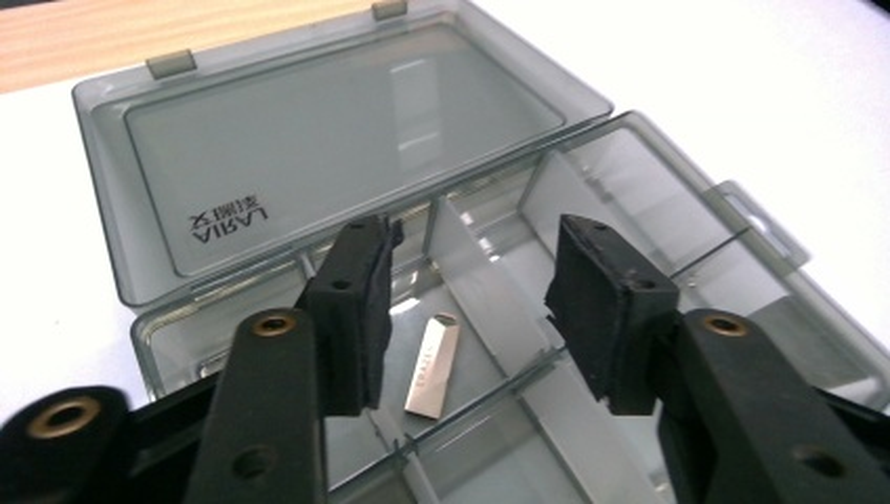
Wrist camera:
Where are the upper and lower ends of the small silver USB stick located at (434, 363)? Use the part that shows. (447, 313) and (421, 416)
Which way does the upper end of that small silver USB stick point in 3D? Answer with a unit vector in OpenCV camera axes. [0.23, -0.81, 0.54]
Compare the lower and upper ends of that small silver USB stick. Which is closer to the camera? Lower
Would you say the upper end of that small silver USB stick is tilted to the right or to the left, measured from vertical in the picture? Right
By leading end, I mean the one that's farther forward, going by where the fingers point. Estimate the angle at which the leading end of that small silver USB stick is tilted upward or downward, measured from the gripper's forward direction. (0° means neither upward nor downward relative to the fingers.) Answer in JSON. {"direction": "up", "degrees": 39}
